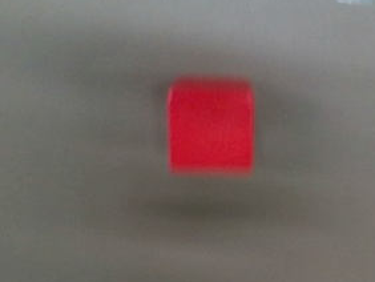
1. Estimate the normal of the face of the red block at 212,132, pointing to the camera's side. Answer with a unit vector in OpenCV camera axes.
[-0.05, 0.27, -0.96]
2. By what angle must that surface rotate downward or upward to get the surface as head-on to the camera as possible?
turn it 15° up
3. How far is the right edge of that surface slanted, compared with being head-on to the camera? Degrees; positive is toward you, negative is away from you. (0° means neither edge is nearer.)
1
